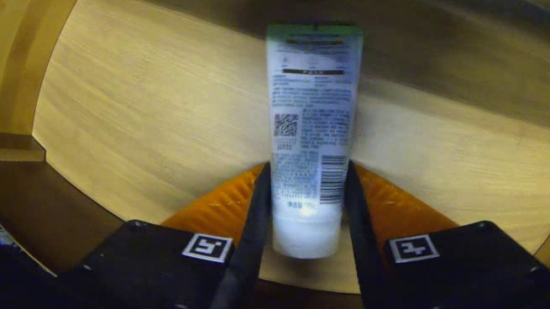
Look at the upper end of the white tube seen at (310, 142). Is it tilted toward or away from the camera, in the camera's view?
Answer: toward the camera
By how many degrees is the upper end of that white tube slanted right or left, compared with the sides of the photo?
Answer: 1 degree right
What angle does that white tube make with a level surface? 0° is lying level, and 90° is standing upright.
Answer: 17 degrees
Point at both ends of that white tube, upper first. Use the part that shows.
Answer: (313, 24) and (307, 258)
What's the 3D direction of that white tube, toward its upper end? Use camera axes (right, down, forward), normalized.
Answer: [-0.01, -0.90, -0.44]
